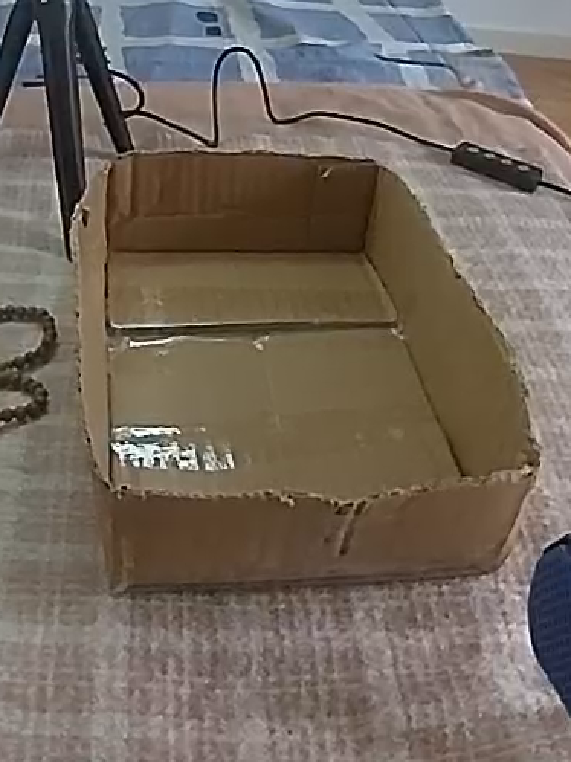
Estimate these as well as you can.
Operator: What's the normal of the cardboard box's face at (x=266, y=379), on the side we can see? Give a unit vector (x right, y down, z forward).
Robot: (0.08, -0.77, -0.63)
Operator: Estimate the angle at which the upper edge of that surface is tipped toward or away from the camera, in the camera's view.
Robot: Away from the camera by 51 degrees.
